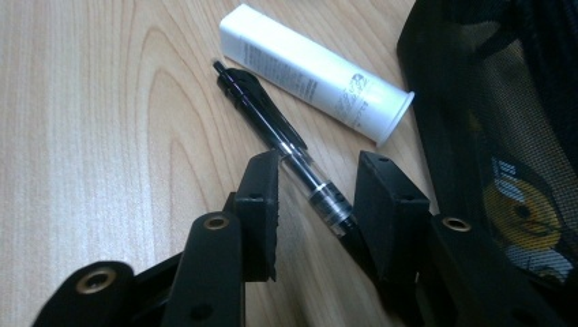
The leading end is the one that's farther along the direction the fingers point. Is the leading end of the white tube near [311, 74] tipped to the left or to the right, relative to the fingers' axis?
Left.
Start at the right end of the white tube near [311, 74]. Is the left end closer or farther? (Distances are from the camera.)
Farther.
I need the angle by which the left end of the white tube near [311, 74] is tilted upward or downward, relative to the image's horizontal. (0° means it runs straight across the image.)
Up by 30°.
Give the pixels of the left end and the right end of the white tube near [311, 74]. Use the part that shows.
[221, 22] and [397, 124]
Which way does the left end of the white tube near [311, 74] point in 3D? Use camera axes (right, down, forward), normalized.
(-0.83, -0.54, 0.17)
